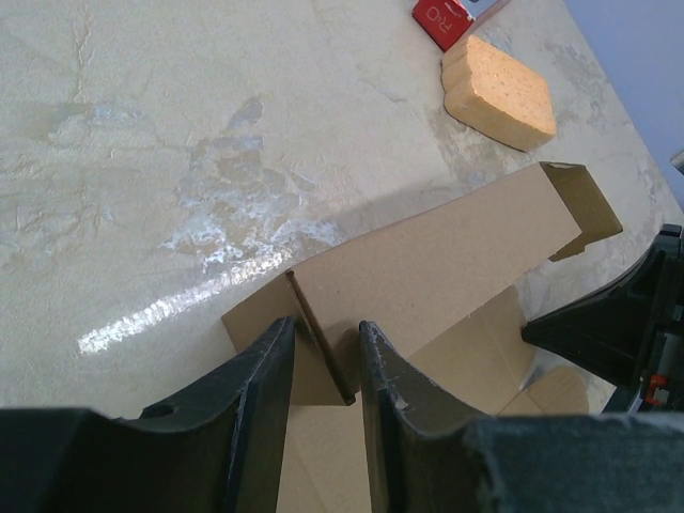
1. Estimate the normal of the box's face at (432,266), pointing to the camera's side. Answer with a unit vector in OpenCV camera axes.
(0.43, -0.35, -0.83)
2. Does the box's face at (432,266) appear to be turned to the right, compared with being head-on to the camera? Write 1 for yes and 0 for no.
1
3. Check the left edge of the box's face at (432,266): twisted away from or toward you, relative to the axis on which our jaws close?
Toward me
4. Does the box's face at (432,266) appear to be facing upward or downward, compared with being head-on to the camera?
Upward
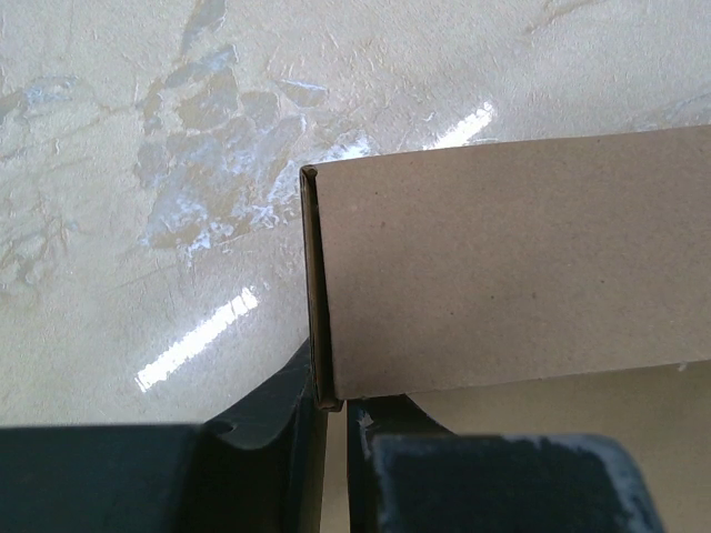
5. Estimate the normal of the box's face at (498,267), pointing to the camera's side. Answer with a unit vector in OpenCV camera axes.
(-0.04, -0.21, -0.98)
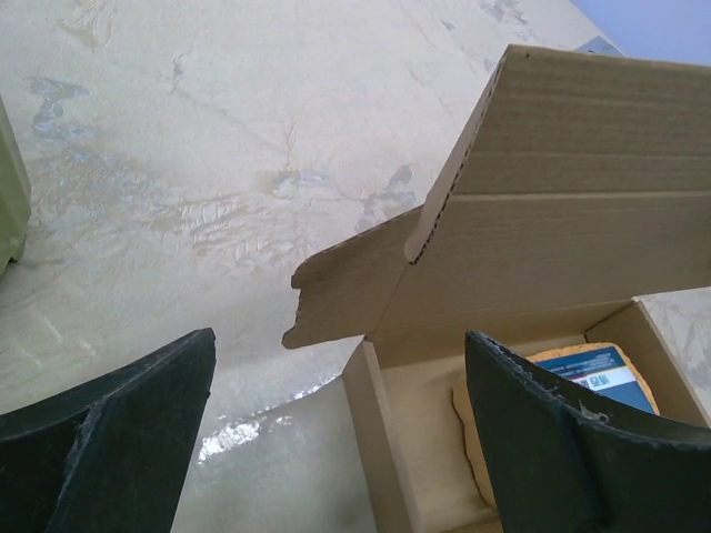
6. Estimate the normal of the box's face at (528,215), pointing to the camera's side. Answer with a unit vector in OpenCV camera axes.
(0.23, 0.82, -0.53)
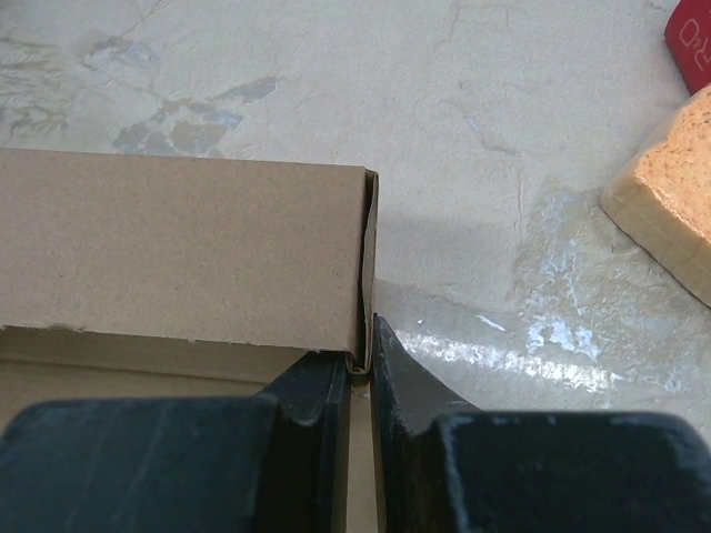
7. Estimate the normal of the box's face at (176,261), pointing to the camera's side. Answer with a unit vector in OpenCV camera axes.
(-0.02, -0.38, -0.93)
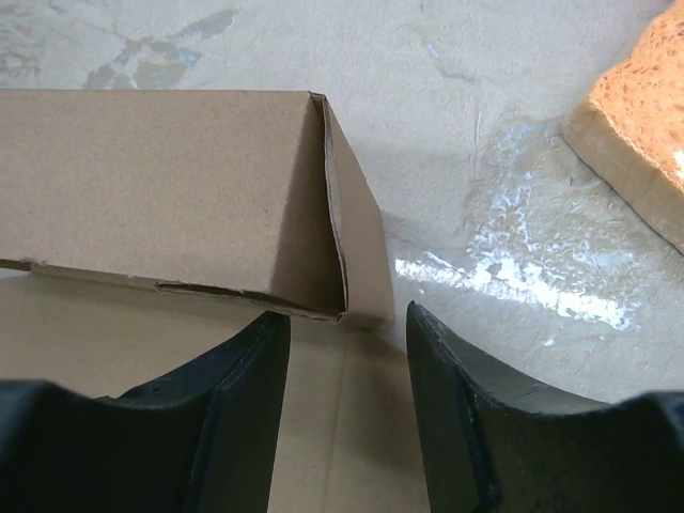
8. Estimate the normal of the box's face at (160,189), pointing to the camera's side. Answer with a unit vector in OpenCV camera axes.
(-0.21, -0.28, -0.94)
